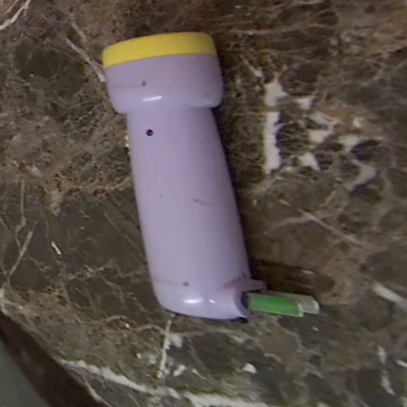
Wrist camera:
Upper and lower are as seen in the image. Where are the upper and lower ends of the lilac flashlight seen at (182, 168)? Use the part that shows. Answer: (159, 34) and (207, 318)
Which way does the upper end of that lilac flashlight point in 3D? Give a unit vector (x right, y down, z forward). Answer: [-0.06, -0.99, -0.08]
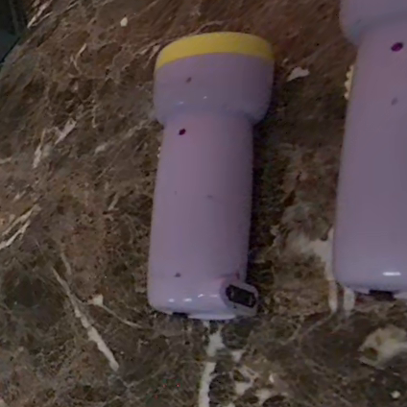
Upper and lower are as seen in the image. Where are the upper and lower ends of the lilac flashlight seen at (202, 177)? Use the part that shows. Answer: (209, 33) and (195, 318)
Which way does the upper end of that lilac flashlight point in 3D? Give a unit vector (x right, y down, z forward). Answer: [0.04, -0.97, 0.23]
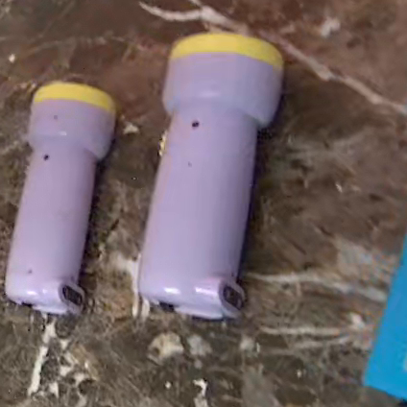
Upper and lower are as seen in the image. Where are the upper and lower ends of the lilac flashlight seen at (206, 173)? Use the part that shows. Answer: (230, 33) and (182, 312)
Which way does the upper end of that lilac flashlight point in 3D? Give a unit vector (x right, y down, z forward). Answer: [0.18, -0.95, 0.26]
